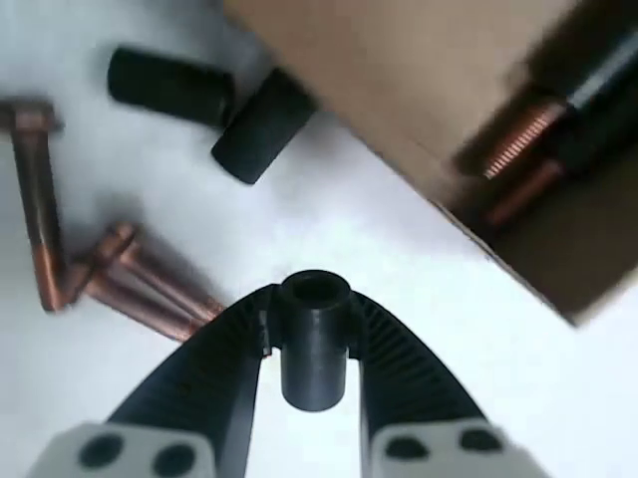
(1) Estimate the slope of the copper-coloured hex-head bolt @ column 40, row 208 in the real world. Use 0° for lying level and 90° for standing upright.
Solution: 6 degrees
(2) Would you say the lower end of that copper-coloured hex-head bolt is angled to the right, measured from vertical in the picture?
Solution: Yes
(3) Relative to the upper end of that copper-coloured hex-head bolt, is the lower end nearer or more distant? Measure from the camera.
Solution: More distant
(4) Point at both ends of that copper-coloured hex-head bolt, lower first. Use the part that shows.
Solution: column 55, row 311 and column 24, row 99
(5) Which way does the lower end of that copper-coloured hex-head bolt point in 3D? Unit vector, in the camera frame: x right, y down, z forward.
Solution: (-0.03, 0.95, 0.30)
